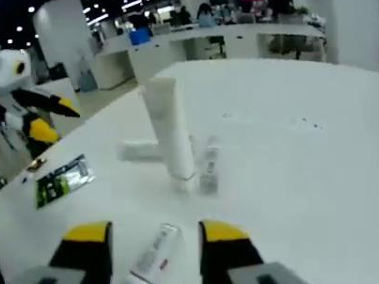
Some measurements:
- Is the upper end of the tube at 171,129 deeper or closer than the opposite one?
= Closer.
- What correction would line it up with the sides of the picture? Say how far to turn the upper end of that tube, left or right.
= Turn it 13° right.
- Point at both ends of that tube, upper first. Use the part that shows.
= 158,76 and 183,182
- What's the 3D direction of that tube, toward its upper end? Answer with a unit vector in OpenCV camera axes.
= [-0.15, -0.82, -0.56]
